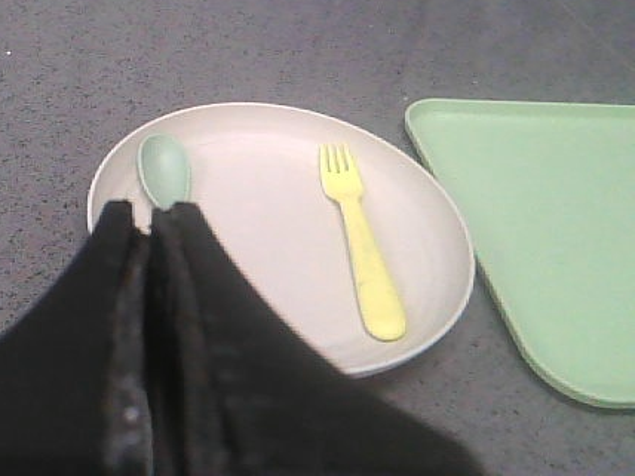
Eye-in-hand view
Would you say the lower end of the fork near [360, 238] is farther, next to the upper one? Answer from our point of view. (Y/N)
N
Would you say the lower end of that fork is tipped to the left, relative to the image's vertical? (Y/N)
N
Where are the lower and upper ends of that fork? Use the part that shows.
[391, 340] and [330, 143]
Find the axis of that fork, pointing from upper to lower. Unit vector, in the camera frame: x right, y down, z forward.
[0.15, 0.69, -0.71]
